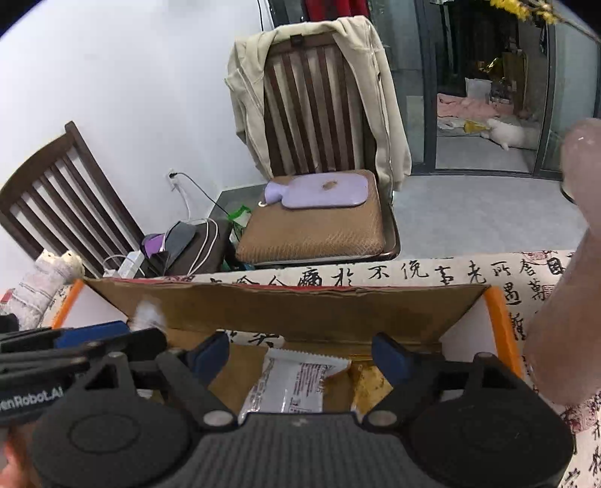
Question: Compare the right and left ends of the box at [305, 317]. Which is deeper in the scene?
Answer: left

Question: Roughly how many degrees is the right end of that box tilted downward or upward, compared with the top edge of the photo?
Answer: down by 4°

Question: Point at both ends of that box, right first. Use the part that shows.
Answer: [525, 321] and [85, 292]

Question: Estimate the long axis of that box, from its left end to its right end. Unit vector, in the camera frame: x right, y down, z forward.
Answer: x=0.97, y=0.00, z=-0.25

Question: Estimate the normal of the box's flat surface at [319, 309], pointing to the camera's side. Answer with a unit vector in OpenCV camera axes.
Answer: x=-0.18, y=0.67, z=-0.72

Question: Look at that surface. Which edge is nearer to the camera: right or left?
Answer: right

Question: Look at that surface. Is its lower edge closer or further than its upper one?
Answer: further

